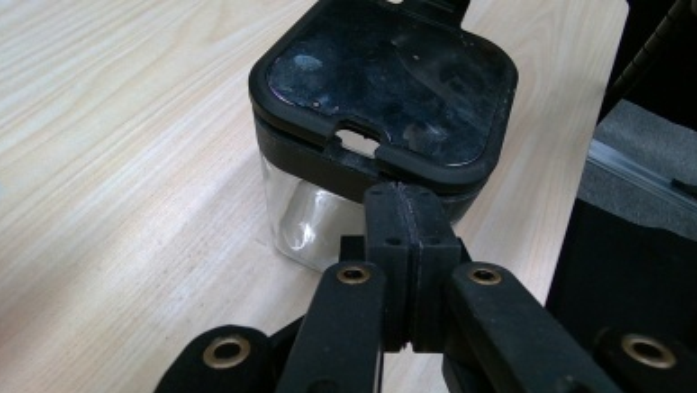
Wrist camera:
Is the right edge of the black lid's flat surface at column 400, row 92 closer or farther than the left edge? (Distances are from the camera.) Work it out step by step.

Normal (right, down, forward): [0.13, -0.55, -0.82]
Result: farther

